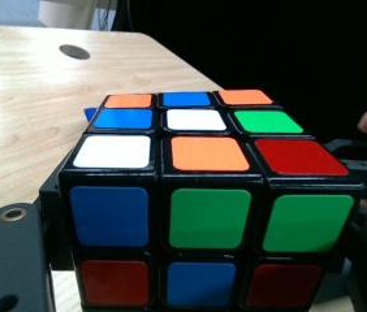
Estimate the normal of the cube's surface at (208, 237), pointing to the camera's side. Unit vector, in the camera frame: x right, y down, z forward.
x=0.05, y=0.44, z=-0.90
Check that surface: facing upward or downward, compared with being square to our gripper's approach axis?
down
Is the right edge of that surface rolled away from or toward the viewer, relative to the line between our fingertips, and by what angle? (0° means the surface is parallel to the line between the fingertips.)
2 degrees toward
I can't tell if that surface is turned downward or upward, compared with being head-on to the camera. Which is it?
down
